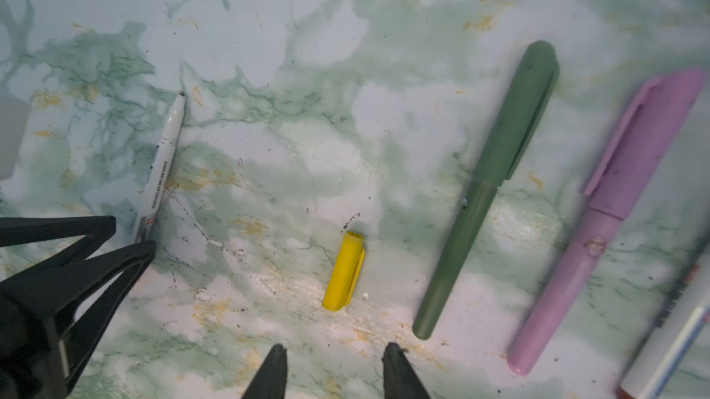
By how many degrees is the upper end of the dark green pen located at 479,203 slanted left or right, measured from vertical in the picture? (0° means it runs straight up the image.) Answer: 25 degrees right
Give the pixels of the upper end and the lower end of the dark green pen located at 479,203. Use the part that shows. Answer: 552,42 and 417,336
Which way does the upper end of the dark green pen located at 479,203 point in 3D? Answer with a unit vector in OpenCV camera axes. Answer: x=0.35, y=-0.92, z=-0.18
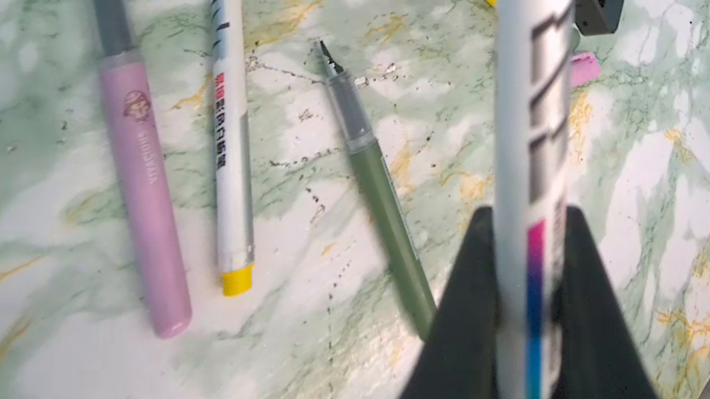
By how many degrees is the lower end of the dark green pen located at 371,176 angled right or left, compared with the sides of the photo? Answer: 19 degrees right
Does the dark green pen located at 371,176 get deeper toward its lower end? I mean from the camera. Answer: Yes
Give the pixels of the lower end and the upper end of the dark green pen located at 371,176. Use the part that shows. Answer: 427,334 and 323,39
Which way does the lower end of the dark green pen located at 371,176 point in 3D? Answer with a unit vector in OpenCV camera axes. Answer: x=0.40, y=0.88, z=0.27
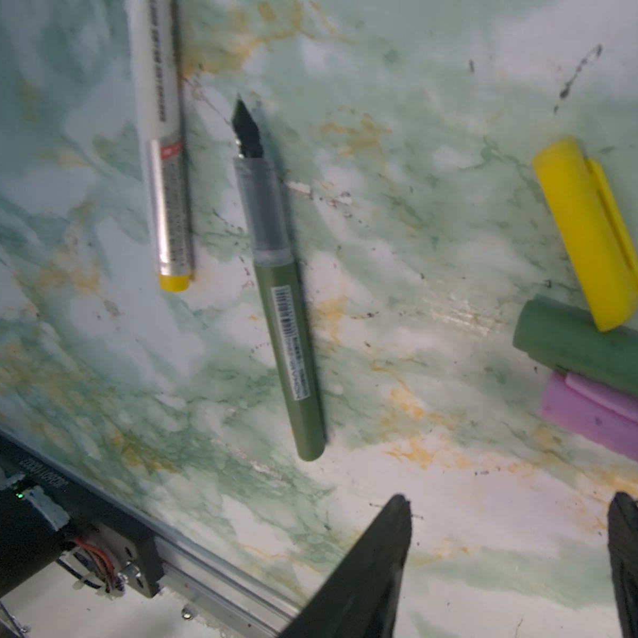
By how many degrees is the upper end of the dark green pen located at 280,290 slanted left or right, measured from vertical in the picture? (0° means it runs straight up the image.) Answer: 12 degrees left
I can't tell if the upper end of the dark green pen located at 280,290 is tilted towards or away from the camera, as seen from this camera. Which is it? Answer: Towards the camera
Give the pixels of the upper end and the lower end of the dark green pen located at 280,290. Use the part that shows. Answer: 241,98 and 315,458
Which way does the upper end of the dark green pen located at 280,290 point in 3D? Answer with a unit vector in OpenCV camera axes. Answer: x=-0.15, y=-0.91, z=-0.38
